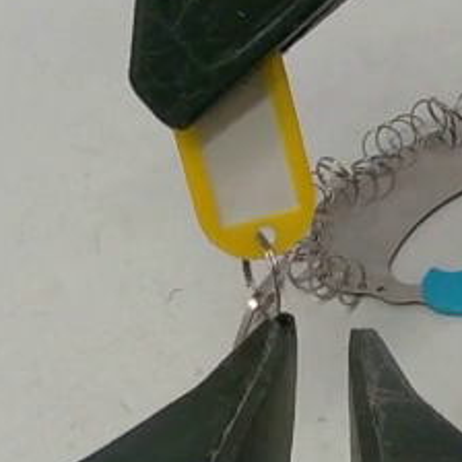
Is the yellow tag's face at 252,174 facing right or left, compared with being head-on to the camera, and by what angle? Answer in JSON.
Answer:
{"direction": "right", "degrees": 3}
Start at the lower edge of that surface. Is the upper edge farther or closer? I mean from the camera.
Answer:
Closer.
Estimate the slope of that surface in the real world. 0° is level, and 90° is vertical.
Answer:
59°.
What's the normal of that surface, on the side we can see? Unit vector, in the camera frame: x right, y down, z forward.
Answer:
(0.03, 0.22, -0.97)
